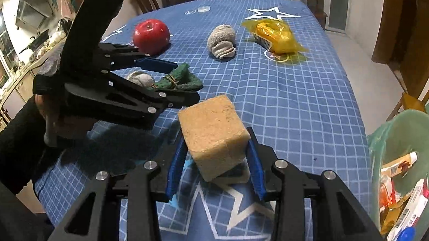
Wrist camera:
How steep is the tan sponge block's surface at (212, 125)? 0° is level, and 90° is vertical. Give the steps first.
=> Normal (right, down, forward): [-0.11, -0.66, -0.74]
Up: [-0.17, -0.59, -0.79]
Result: 6 degrees.
